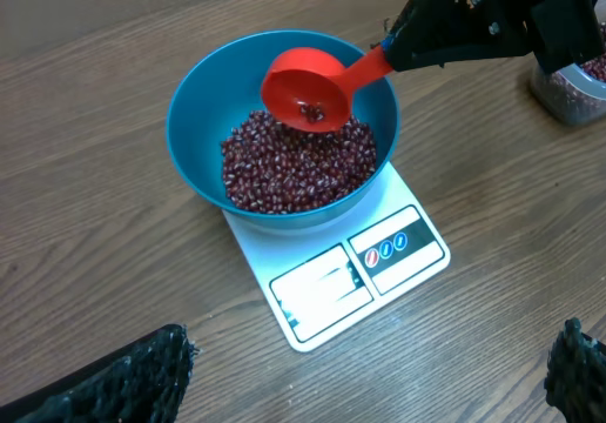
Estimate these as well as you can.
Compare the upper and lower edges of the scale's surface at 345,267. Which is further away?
the upper edge
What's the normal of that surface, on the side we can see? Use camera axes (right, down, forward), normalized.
(-0.07, -0.33, -0.94)
